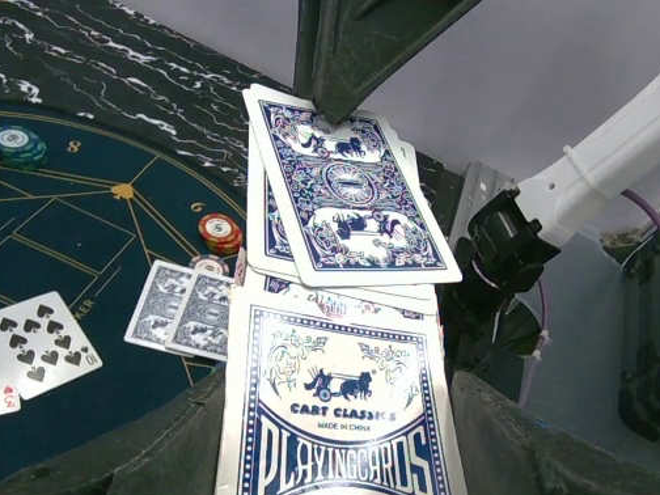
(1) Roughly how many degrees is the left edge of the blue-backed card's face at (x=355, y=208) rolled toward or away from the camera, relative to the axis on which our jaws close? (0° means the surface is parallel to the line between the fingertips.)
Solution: 19° toward the camera.
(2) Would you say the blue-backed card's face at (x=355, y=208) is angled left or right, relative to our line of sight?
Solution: Right.
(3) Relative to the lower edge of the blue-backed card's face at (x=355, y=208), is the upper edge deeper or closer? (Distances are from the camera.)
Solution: Deeper.
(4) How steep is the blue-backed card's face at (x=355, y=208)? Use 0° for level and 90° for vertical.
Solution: 1°.
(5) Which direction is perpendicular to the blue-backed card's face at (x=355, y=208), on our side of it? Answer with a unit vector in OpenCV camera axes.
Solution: (0.30, -0.66, -0.69)
